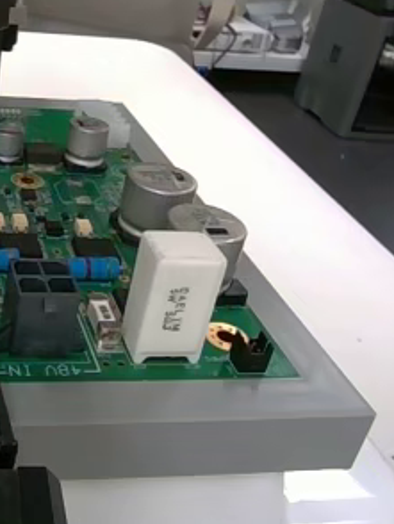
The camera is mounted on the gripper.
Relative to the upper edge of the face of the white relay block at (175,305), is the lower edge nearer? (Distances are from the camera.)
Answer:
Nope
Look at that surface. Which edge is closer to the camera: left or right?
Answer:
The left edge
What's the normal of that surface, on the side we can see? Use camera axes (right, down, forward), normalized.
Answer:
(0.31, 0.55, -0.78)
